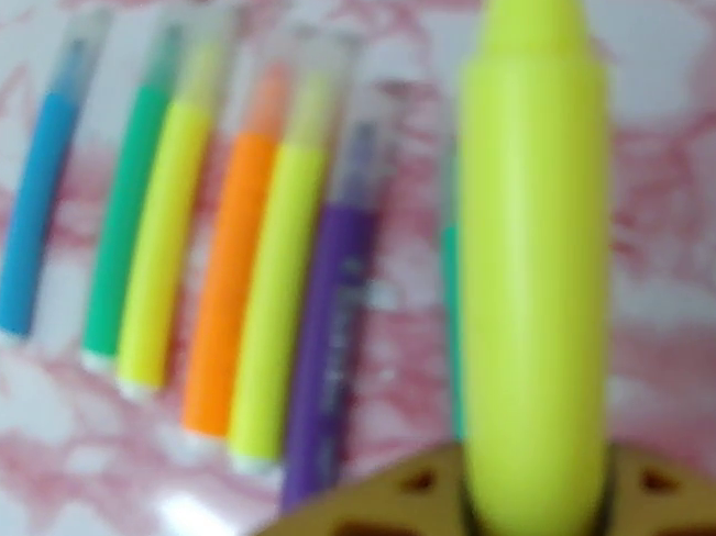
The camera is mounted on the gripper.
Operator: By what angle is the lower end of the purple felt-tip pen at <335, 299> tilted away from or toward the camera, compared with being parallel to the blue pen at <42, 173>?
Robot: 1° away from the camera
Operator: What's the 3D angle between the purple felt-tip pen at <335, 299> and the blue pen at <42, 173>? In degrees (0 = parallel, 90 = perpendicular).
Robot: 2°
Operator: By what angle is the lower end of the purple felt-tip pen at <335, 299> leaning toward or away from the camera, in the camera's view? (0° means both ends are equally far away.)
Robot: 8° toward the camera
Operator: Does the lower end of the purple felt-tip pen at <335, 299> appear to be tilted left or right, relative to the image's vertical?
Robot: left
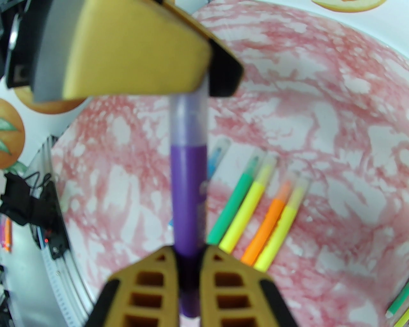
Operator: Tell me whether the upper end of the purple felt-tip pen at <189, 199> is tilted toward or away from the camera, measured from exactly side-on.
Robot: toward the camera
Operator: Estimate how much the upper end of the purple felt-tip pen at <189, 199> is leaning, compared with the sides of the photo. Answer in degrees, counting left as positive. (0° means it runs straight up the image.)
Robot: 0
